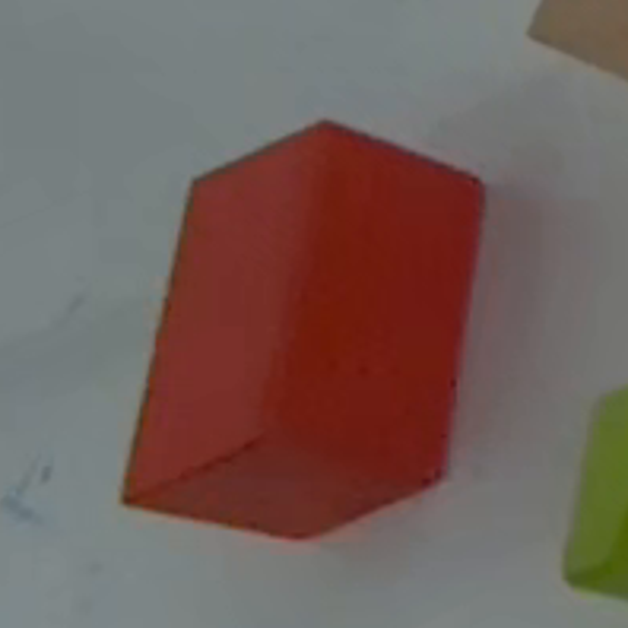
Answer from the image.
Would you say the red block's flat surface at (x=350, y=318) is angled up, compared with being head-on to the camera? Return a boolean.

true

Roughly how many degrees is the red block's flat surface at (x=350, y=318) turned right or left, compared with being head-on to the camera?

38 degrees right

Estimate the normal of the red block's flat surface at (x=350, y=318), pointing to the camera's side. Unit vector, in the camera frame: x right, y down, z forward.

(0.58, -0.32, -0.75)

